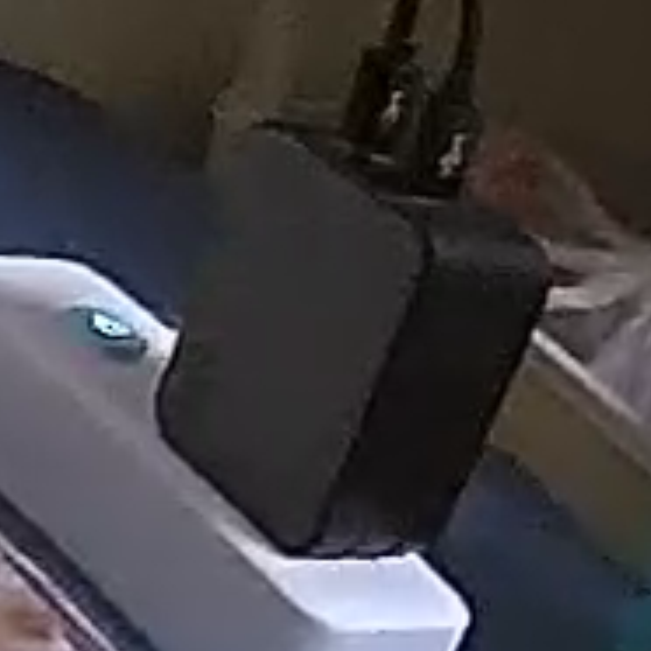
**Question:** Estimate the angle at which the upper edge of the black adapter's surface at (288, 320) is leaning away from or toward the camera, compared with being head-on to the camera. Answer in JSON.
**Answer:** {"direction": "toward", "degrees": 2}

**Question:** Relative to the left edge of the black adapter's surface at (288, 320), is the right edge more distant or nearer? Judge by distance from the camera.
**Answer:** Nearer.

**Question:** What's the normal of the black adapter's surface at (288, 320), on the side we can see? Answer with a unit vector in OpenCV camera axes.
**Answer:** (-0.58, 0.02, -0.81)

